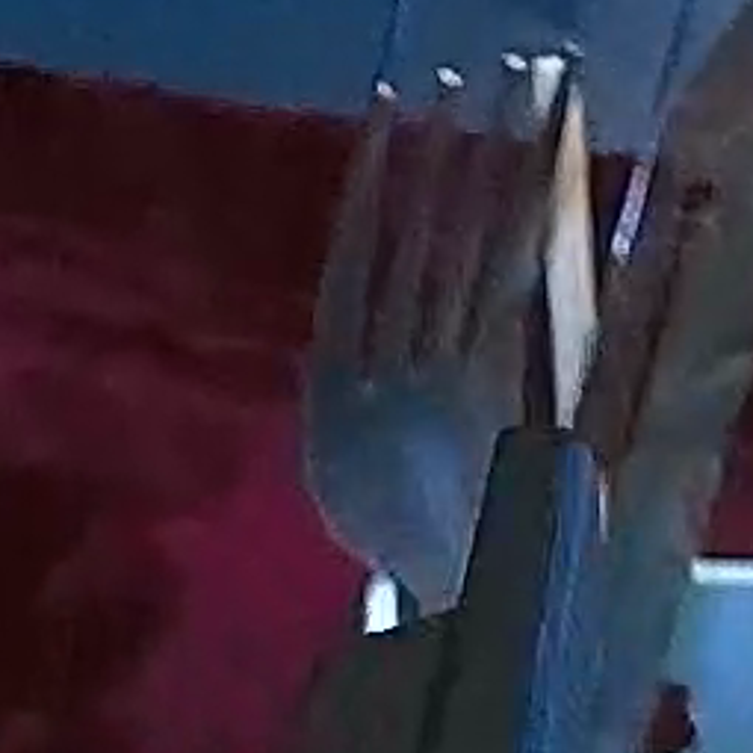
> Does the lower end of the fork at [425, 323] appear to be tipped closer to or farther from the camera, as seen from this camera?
Farther
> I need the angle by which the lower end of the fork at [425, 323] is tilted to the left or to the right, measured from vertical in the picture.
11 degrees left
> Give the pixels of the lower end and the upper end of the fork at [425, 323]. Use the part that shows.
[370, 601] and [483, 44]
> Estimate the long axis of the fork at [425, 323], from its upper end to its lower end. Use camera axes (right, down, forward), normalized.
[-0.17, 0.86, 0.47]
